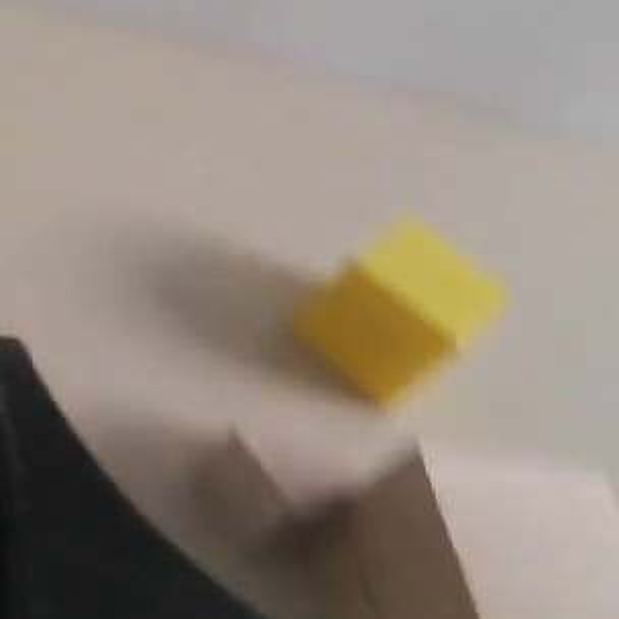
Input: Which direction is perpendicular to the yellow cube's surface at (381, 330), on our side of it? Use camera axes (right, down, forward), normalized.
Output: (-0.48, 0.46, -0.75)
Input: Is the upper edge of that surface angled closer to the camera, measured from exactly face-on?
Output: Yes
